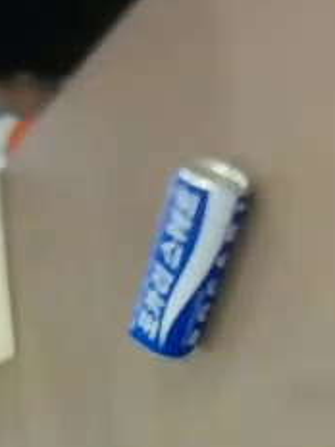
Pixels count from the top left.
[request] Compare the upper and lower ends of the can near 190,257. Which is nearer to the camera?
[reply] Upper.
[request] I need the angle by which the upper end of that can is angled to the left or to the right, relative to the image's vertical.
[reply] 20 deg right.
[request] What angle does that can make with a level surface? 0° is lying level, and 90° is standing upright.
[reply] 2 deg.
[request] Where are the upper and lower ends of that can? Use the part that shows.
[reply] 224,162 and 156,353
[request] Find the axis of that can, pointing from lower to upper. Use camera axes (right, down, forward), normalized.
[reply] [0.30, -0.90, -0.32]
